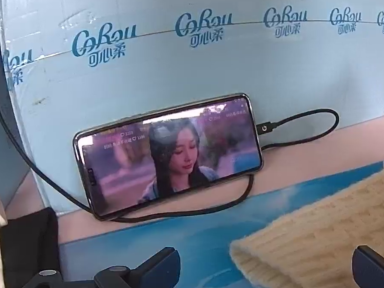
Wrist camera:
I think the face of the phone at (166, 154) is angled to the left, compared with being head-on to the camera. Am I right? No.
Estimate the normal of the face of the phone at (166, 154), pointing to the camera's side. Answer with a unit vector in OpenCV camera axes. [0.27, -0.01, -0.96]
